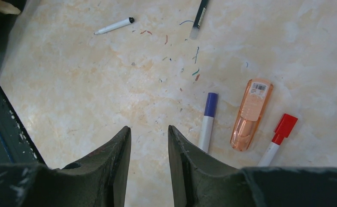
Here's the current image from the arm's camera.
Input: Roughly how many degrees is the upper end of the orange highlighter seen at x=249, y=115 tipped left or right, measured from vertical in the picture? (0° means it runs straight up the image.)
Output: Right by 19 deg
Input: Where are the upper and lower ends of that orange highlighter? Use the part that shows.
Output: x=262, y=78 and x=237, y=149
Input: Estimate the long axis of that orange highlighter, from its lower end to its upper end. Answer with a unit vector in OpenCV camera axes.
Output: x=0.30, y=-0.95, z=-0.05
